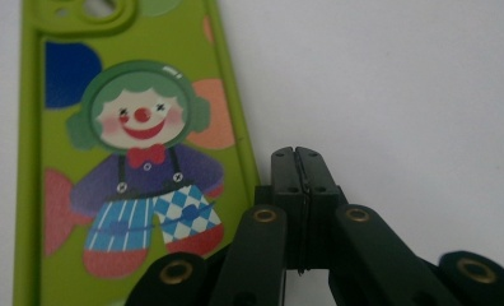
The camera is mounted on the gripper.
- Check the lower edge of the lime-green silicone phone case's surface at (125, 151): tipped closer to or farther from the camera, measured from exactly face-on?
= Closer to the camera
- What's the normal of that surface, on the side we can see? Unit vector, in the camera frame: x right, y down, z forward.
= [0.10, -0.29, -0.95]
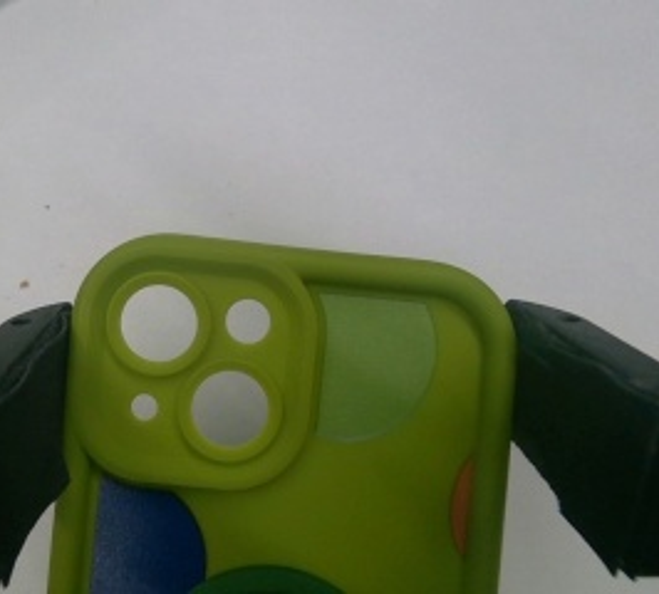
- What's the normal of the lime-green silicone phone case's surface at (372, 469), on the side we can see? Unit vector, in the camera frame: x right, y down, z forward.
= [0.17, 0.02, -0.99]
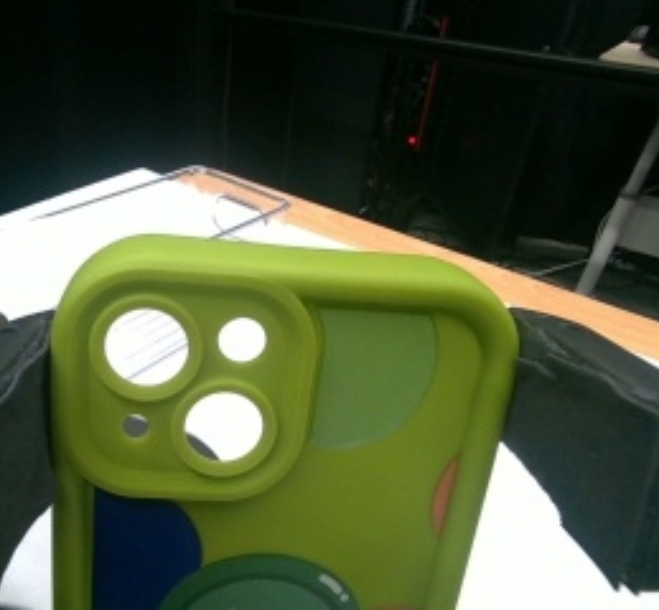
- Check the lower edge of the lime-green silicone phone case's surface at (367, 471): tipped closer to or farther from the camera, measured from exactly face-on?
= Farther from the camera
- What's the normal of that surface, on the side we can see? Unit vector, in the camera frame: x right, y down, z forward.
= [0.20, 0.25, -0.95]
